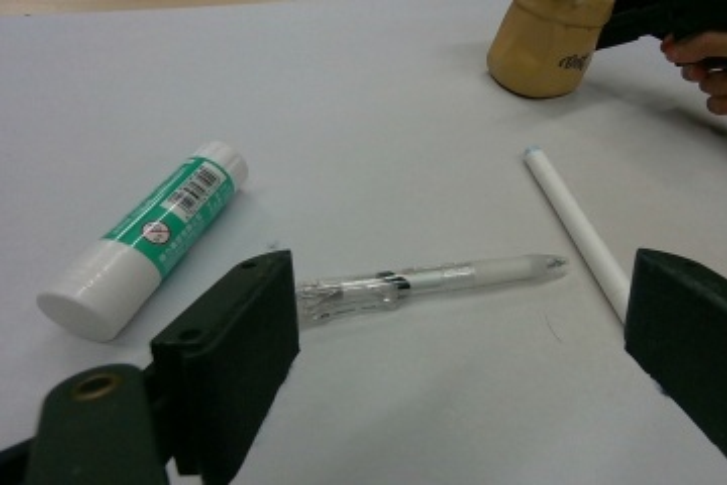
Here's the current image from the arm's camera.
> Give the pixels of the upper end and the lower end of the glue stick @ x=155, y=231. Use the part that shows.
x=232, y=150 and x=65, y=327
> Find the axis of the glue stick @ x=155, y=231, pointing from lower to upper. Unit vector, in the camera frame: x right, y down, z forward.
x=0.30, y=-0.69, z=0.66
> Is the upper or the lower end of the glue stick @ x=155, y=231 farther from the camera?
upper
